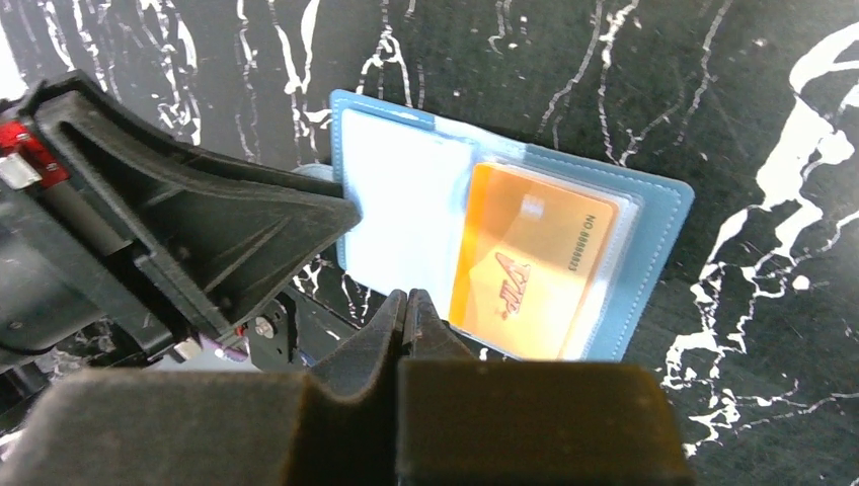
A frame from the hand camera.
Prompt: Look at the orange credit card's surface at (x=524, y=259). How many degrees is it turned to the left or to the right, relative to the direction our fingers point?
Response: left by 36°

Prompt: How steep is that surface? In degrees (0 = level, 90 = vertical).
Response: 3°

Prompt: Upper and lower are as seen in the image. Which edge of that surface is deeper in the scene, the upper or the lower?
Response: lower

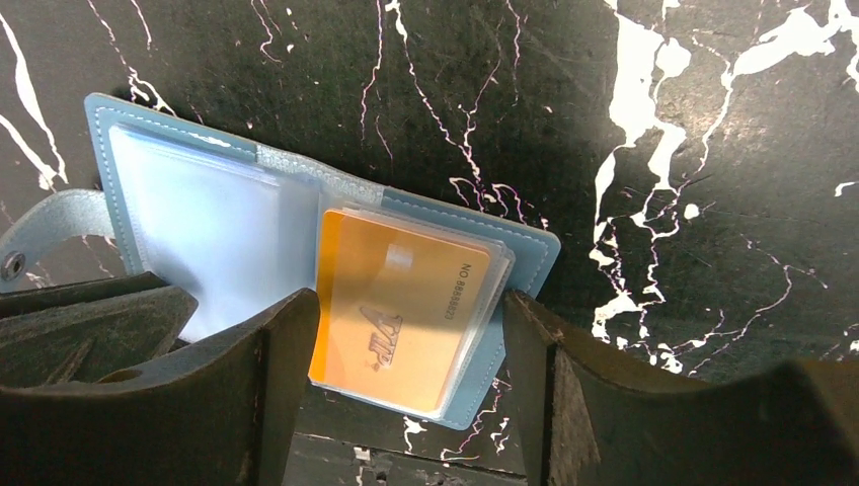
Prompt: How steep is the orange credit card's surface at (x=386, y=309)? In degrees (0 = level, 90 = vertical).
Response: 5°

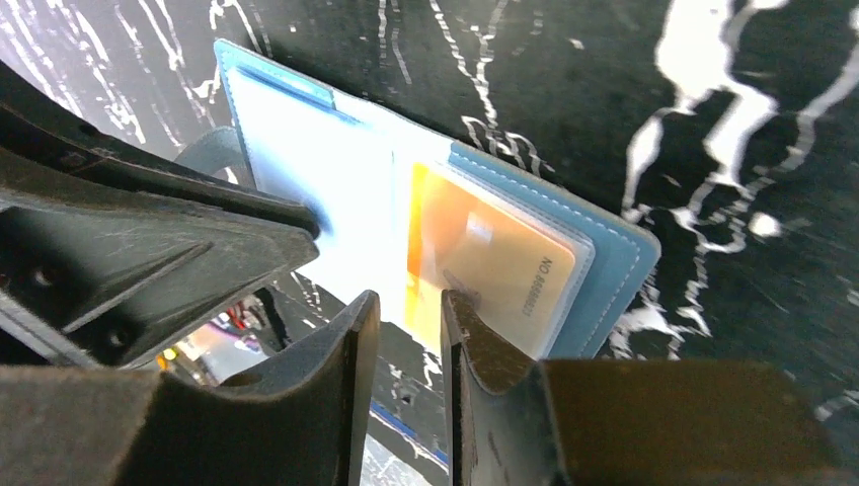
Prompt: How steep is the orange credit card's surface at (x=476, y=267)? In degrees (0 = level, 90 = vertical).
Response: 2°

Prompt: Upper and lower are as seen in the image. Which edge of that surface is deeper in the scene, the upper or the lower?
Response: lower

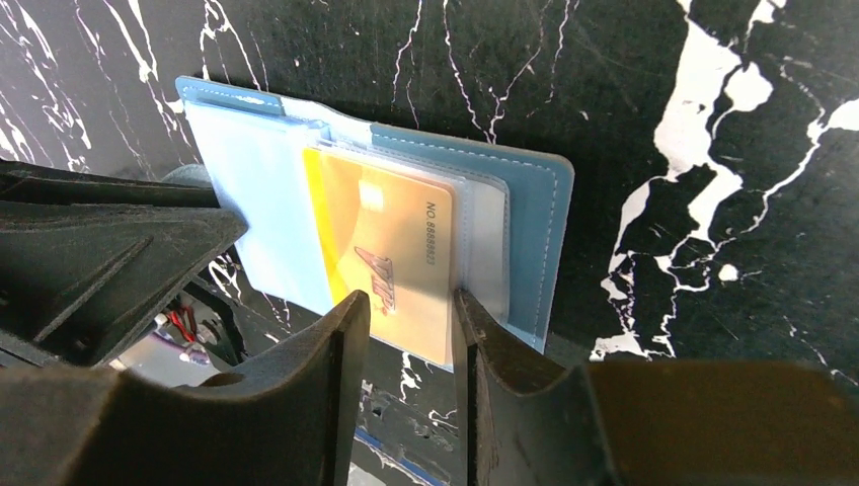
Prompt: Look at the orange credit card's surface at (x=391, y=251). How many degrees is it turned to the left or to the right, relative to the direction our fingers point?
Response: left by 30°

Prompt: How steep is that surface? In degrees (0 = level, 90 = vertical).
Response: 2°

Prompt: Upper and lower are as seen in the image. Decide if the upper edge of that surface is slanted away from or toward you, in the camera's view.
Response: toward

